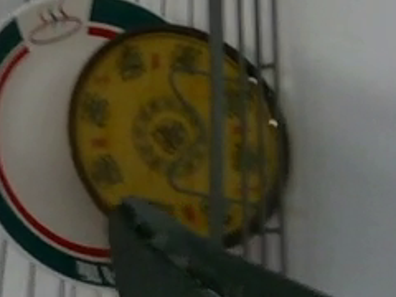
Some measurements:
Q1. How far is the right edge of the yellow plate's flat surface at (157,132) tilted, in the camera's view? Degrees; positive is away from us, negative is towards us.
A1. 21

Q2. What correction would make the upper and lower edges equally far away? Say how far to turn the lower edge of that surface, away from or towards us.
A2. Turn it away from us by 6 deg.

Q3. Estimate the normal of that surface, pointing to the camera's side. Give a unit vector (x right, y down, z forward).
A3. x=0.41, y=-0.07, z=-0.91

